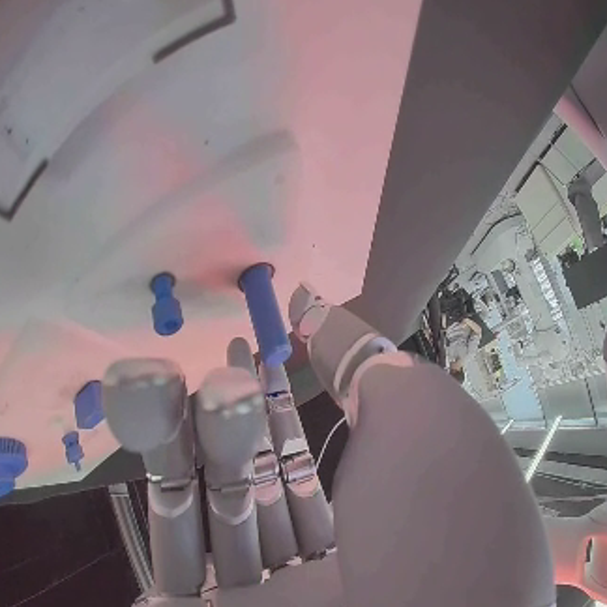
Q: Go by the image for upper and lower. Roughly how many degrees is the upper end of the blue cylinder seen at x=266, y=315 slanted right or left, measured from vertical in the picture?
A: left by 16 degrees
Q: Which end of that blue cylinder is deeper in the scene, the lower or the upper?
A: upper
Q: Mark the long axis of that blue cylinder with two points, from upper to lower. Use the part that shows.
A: x=252, y=266 and x=280, y=364
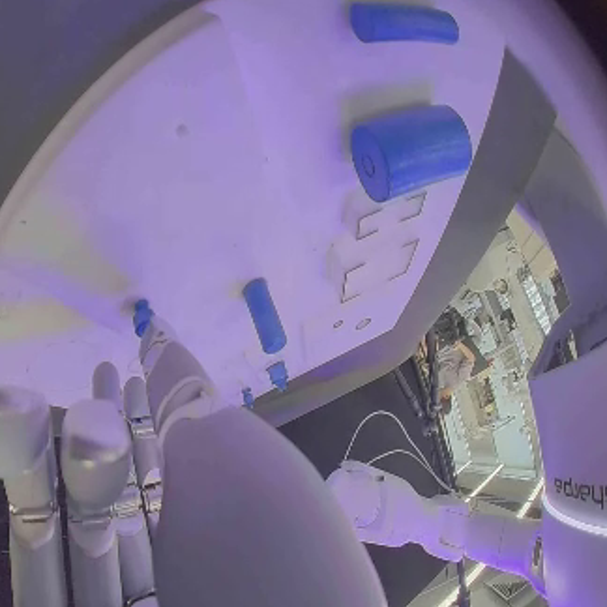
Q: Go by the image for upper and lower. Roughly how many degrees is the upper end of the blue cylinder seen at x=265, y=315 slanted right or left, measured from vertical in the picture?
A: left by 22 degrees
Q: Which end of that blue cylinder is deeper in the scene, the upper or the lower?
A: upper
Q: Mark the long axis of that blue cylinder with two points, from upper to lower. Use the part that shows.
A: x=251, y=281 and x=279, y=350
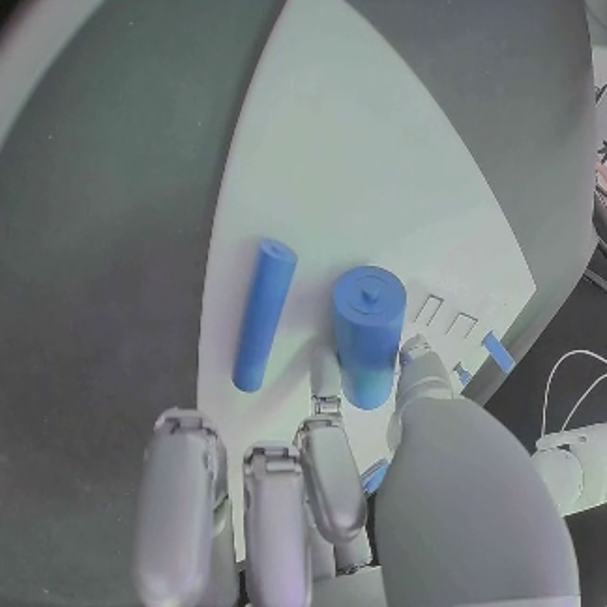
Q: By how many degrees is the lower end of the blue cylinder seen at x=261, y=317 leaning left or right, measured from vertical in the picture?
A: left by 15 degrees
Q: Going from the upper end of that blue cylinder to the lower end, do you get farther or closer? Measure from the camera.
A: farther
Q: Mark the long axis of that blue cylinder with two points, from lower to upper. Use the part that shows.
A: x=243, y=390 and x=283, y=244
